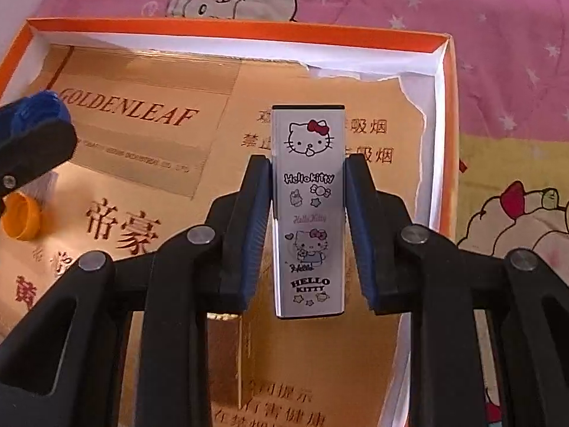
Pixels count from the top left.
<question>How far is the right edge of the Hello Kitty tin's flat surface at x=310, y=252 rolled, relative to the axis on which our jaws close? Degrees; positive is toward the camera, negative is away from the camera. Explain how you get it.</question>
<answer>Normal (right, down, forward): x=0.07, y=0.27, z=-0.96
Line between the fingertips: x=1.00, y=0.01, z=-0.06
Result: -8</answer>
